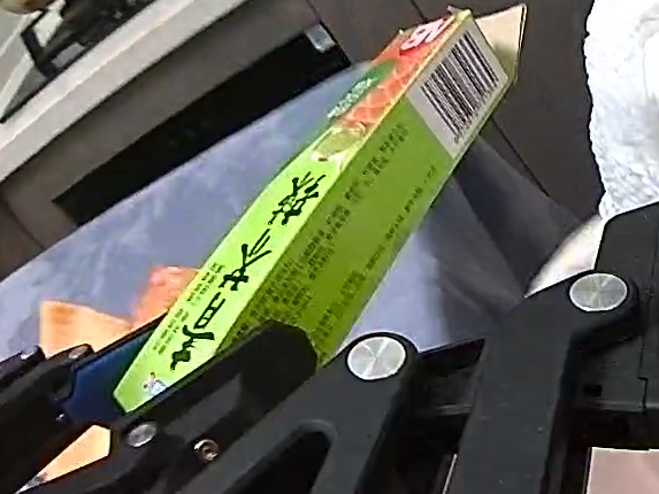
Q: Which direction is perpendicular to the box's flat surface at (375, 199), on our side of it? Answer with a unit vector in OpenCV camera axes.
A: x=0.46, y=0.06, z=-0.89
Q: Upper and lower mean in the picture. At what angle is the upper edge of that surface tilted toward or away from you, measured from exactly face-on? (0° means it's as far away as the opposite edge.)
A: 0°
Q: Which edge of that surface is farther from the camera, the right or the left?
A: right
